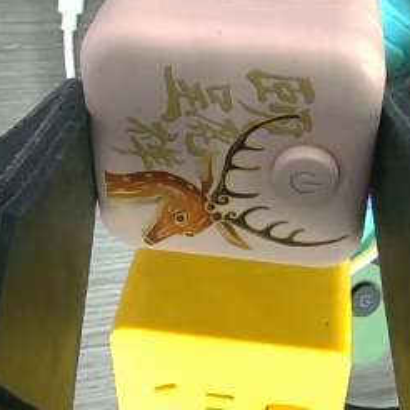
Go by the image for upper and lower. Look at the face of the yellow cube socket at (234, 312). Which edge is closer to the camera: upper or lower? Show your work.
Normal (right, down, forward): [-0.03, -0.52, -0.85]
Result: The lower edge.
